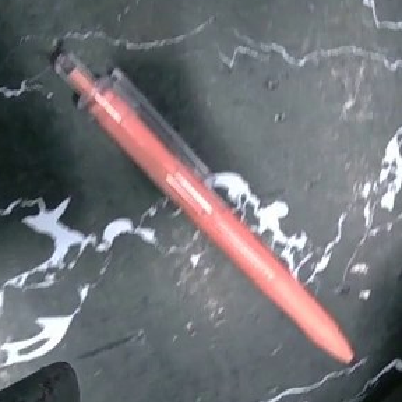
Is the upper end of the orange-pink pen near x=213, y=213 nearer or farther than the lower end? Nearer.
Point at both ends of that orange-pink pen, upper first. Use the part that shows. x=63, y=46 and x=348, y=363
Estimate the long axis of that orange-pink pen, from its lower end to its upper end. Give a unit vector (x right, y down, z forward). [-0.63, -0.70, -0.34]
